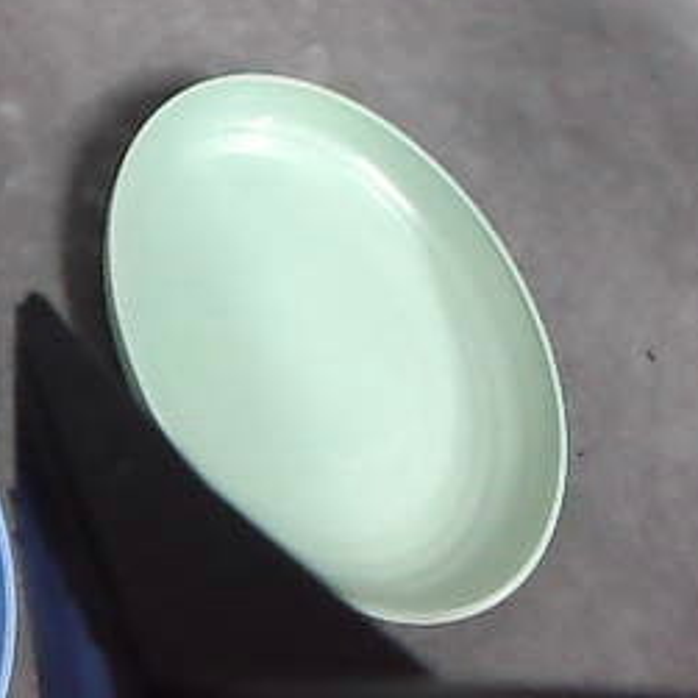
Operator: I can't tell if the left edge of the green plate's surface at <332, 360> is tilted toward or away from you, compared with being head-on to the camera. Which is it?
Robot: Toward me
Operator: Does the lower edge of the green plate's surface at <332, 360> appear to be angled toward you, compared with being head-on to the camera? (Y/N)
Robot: Y
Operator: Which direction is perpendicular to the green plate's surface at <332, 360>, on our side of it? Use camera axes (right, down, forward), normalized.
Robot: (0.66, -0.32, -0.68)
